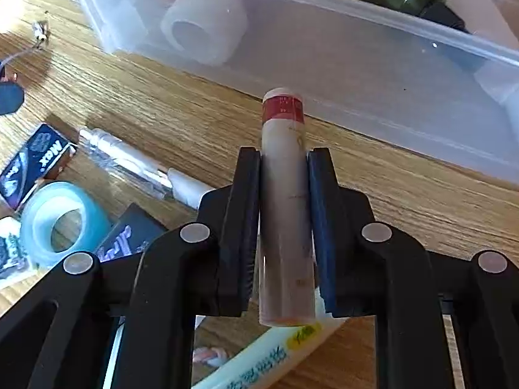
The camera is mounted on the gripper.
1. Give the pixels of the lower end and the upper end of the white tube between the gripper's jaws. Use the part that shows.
(284, 325) and (283, 88)
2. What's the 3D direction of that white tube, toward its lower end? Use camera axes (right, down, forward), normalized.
(-0.03, 0.90, -0.43)
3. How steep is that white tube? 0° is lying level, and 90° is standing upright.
3°
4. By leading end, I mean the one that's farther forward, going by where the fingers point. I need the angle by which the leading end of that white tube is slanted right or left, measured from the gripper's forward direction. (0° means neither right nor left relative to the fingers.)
0°
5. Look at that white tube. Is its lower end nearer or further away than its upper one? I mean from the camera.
nearer
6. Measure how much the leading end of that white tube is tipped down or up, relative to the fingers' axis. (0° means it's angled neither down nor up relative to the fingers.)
up by 31°
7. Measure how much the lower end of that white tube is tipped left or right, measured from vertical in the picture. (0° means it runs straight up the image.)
0°
